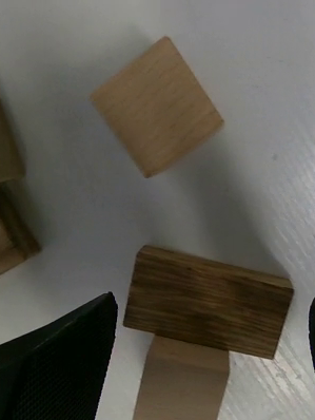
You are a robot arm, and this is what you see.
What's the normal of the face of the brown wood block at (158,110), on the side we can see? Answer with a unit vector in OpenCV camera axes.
x=-0.16, y=0.19, z=-0.97
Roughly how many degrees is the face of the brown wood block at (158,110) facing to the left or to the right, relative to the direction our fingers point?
1 degree right
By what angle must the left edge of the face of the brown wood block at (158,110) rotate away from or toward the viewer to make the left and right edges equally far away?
Turn it 9 degrees toward the viewer
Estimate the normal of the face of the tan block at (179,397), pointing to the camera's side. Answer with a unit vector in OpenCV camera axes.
x=-0.14, y=0.13, z=-0.98
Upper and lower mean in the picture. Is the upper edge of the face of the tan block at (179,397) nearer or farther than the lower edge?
Nearer
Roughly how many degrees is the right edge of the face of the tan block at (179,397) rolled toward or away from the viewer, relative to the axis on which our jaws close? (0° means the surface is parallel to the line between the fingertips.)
2 degrees away
